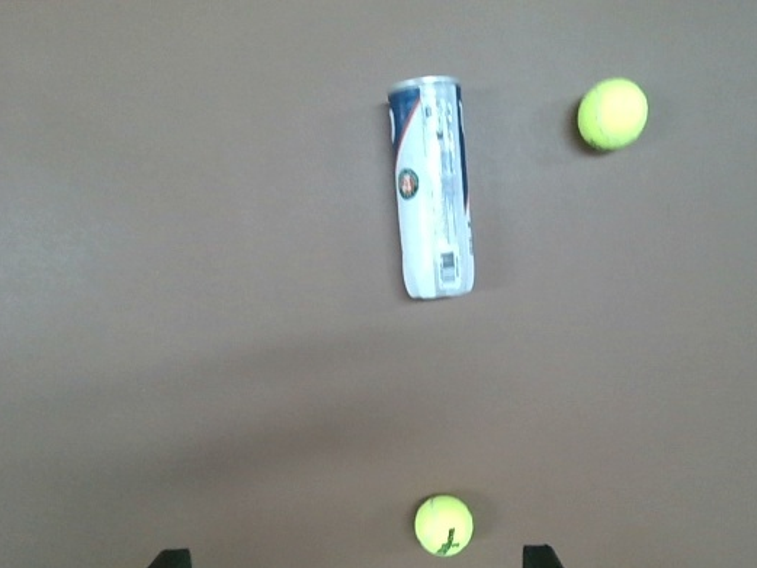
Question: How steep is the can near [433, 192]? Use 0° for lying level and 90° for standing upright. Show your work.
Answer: Ends: upper [424, 76]; lower [441, 297]
Axis, lower to upper (right, down, forward): x=-0.10, y=-0.99, z=-0.09
Up: x=-0.03, y=0.09, z=-1.00
Result: 0 degrees

